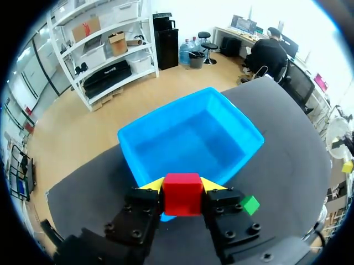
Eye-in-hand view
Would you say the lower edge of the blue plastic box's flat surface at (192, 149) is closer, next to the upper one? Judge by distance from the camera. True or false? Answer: true
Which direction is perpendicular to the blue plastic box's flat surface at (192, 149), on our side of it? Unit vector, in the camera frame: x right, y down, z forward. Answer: x=-0.01, y=-0.50, z=-0.87
